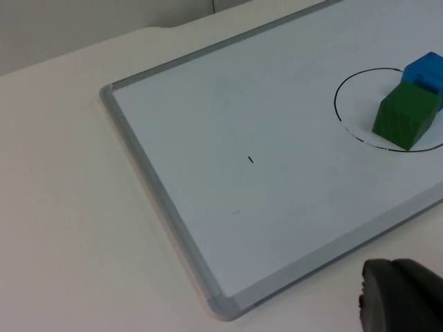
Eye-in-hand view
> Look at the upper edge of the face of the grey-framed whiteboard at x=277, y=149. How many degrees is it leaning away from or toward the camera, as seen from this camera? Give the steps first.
Normal (right, down, forward): x=-0.09, y=-0.65, z=-0.76
Result: away by 43°
